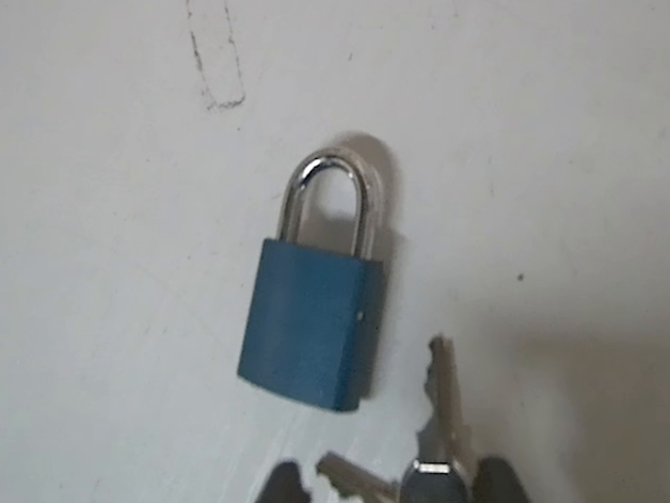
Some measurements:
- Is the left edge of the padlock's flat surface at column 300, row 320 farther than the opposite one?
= Yes.
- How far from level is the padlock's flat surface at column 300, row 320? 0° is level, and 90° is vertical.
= 4°.
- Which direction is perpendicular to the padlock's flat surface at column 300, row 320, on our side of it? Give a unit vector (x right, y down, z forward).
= [-0.50, -0.06, -0.87]
